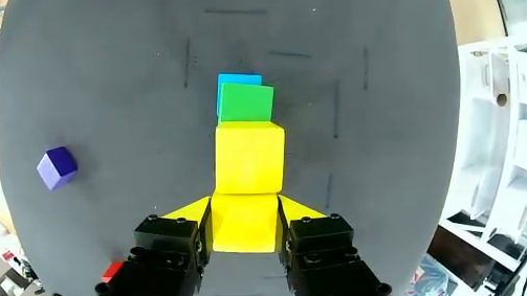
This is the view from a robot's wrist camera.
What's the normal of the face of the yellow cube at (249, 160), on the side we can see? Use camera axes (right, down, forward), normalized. x=0.14, y=0.25, z=-0.96
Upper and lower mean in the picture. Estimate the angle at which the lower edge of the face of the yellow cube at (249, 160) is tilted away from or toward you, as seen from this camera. 18 degrees away from me
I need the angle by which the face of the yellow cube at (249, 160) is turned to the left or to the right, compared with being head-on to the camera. 5 degrees to the right
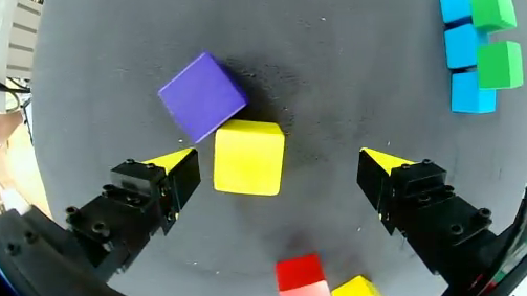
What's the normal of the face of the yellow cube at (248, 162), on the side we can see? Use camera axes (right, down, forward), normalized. x=0.00, y=0.27, z=-0.96
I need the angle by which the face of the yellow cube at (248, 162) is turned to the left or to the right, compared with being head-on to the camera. 4 degrees to the left
